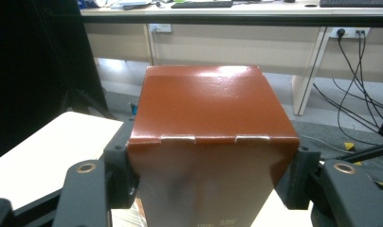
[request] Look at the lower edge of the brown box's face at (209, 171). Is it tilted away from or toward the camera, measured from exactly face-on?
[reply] Away.
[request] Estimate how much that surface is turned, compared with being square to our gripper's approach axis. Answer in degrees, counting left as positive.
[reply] -1
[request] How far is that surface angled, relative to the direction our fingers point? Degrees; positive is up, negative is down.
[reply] -22
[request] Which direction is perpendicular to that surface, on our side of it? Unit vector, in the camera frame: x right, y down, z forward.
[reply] (0.05, 0.63, -0.77)
